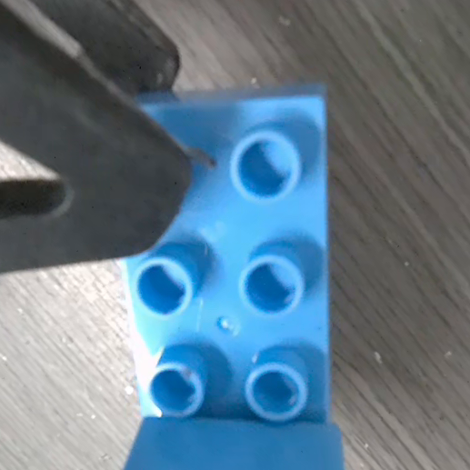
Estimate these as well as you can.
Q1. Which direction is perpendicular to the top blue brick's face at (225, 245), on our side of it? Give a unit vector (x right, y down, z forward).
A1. [-0.12, 0.22, -0.97]

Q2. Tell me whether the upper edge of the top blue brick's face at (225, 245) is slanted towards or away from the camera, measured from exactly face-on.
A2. Towards.

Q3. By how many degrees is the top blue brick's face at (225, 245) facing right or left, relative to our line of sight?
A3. 8 degrees left.

